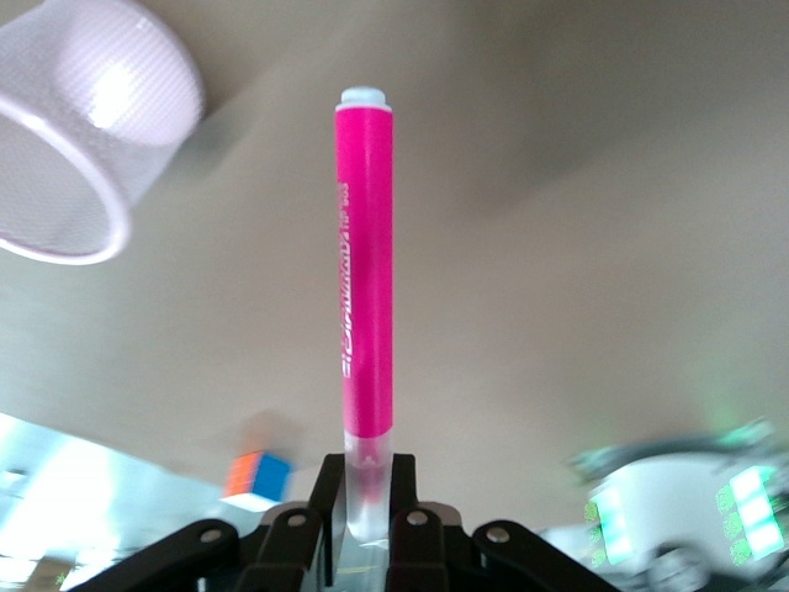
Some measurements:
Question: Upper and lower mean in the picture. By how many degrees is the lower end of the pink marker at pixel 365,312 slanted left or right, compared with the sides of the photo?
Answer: Right by 1 deg

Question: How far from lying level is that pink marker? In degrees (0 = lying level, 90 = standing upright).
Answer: 33 deg

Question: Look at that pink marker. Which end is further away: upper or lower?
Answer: Lower

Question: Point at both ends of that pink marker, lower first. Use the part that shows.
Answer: 370,540 and 361,88

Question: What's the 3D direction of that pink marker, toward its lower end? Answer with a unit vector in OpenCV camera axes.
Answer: [0.00, 0.95, 0.31]

